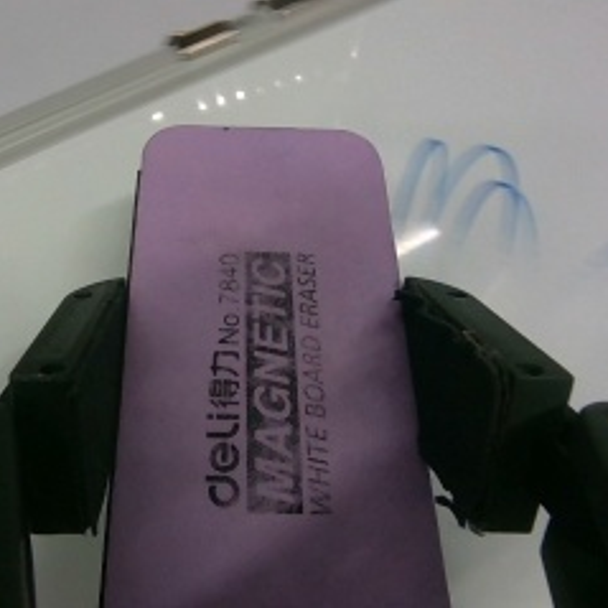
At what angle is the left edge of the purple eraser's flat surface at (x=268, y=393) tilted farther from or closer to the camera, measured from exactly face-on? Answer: 7 degrees closer
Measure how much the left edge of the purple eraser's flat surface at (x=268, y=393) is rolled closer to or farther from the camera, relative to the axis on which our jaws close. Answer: 2 degrees closer
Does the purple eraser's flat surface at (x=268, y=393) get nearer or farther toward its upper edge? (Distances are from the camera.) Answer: Farther
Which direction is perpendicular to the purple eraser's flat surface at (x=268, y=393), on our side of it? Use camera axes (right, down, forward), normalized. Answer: x=0.18, y=-0.42, z=-0.89
